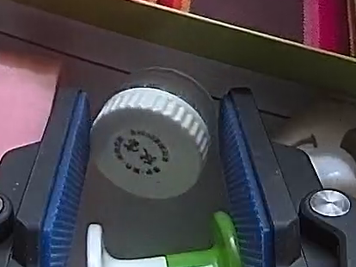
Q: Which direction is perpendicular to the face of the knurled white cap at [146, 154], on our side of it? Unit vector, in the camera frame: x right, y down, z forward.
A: (-0.33, 0.58, -0.75)
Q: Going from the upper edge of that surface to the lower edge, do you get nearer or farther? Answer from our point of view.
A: farther
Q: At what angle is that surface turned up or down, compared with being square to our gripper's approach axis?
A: down by 6 degrees
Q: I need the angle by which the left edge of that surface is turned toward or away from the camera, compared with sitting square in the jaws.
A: away by 22 degrees
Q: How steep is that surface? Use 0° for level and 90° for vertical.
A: 62 degrees
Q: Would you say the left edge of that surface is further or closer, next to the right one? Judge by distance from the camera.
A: further
